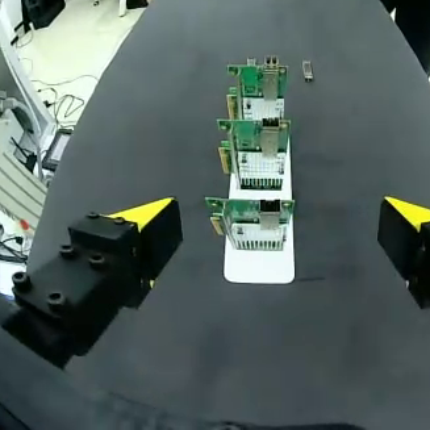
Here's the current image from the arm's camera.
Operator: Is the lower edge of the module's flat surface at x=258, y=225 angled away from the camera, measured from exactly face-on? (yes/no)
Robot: yes
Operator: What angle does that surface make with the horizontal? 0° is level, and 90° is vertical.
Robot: 85 degrees
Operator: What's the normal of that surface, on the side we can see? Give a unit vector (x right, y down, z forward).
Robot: [-0.11, 0.91, -0.41]
